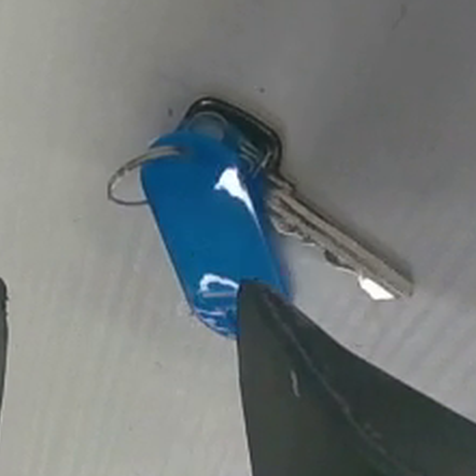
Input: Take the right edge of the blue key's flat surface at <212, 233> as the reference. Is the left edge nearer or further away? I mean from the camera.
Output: further away
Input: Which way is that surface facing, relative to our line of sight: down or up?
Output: down
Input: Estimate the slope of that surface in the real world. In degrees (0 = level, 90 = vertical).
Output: 5°
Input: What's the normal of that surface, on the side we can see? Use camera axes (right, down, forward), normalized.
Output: [-0.28, 0.53, -0.80]
